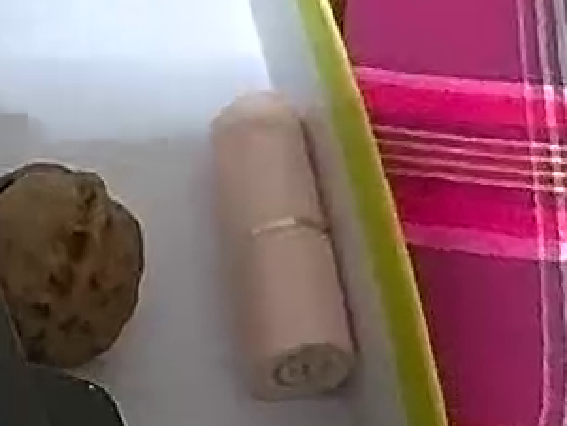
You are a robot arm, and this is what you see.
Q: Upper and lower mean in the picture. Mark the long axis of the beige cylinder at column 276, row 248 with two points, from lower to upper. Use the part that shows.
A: column 305, row 400 and column 243, row 96
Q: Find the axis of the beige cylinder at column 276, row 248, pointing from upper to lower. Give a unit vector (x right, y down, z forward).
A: [0.20, 0.80, -0.57]
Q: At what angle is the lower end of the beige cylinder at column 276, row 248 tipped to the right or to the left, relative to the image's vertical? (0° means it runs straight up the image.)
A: to the right by 12 deg
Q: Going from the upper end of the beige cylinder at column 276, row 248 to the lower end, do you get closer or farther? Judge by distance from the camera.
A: closer
